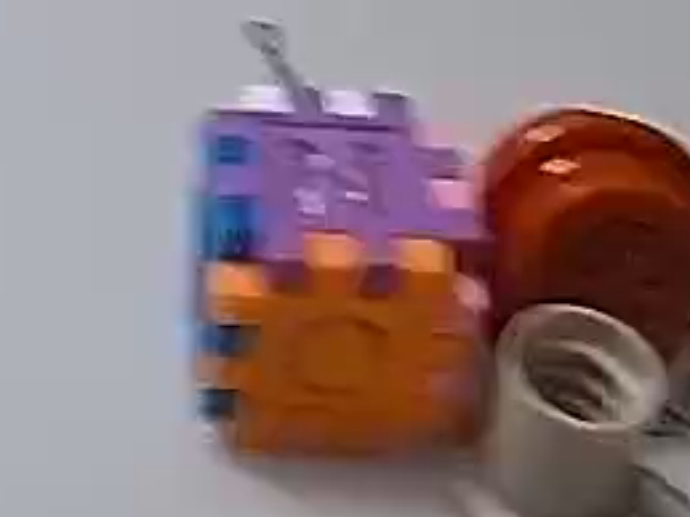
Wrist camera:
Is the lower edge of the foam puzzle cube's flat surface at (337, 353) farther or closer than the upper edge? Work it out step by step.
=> Normal (right, down, forward): [0.06, 0.64, -0.77]
Result: Farther.
